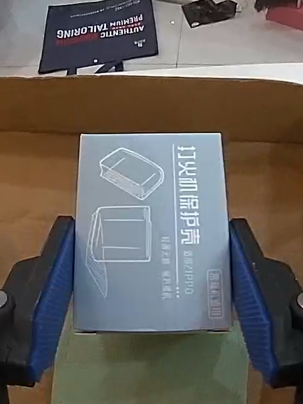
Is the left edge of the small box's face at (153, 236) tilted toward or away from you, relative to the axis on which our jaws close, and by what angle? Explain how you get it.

Normal (right, down, forward): (0.00, -0.17, -0.99)
Line between the fingertips: (1.00, 0.00, 0.01)
Result: 1 degree away from me

